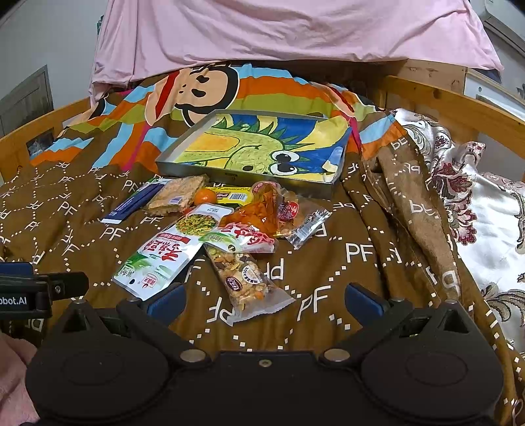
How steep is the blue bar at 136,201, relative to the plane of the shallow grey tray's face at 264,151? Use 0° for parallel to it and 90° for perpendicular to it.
16°
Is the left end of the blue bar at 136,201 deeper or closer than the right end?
closer
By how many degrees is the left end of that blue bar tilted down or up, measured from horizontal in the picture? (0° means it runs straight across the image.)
36° down
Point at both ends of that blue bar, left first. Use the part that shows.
104,226 and 170,177
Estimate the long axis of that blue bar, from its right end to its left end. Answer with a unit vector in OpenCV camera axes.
x=-0.28, y=0.48, z=-0.83
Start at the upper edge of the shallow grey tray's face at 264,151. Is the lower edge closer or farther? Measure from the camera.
closer
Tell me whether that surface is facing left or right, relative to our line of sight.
left
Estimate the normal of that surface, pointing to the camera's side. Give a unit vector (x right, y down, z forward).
x=-0.10, y=-0.70, z=-0.71
